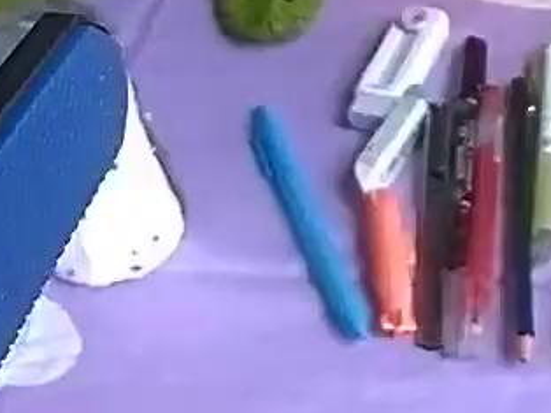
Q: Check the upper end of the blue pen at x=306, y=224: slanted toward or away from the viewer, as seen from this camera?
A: Away from the viewer
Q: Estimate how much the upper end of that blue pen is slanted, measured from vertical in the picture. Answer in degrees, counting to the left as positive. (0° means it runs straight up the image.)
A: 25
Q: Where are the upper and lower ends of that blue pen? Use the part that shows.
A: x=255, y=108 and x=361, y=338
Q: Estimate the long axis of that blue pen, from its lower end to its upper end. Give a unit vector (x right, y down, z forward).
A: [-0.26, -0.66, 0.71]
